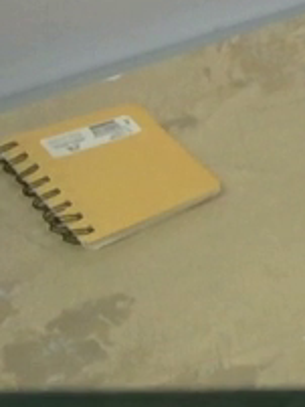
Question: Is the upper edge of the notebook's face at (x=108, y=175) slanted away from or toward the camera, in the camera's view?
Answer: away

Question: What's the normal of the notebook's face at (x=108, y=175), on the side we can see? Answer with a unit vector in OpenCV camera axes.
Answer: [-0.08, -0.71, -0.70]

